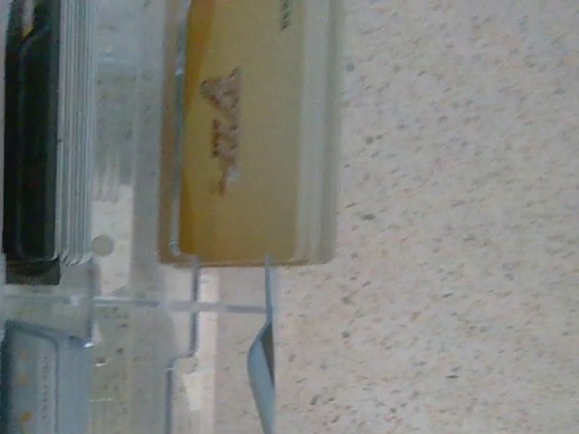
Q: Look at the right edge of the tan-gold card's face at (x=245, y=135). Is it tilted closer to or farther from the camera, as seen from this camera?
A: Closer to the camera.
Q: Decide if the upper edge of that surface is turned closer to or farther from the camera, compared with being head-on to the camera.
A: Farther from the camera.
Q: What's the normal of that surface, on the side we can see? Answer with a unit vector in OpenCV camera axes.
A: [-0.62, -0.15, -0.77]
